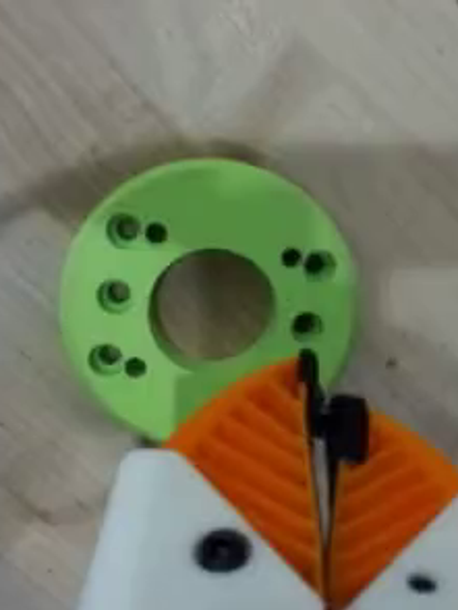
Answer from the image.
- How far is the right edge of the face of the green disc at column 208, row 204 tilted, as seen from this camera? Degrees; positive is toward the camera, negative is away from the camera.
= -1
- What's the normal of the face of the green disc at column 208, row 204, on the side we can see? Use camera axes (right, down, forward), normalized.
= (0.04, 0.14, -0.99)
